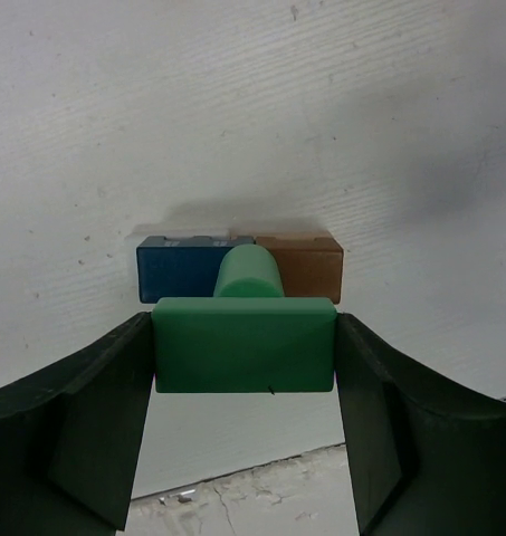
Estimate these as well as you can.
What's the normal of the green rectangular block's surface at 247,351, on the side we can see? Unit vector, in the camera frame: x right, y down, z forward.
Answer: [-0.04, 0.21, -0.98]
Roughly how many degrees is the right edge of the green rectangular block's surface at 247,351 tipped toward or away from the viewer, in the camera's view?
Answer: 3° toward.
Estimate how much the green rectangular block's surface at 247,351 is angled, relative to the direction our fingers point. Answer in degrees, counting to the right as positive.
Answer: -2
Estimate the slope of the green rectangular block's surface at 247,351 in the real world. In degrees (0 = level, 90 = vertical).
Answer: 6°.
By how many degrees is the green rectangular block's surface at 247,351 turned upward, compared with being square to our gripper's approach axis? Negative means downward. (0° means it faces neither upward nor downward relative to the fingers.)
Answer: 35
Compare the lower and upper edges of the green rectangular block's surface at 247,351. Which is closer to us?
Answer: Upper.
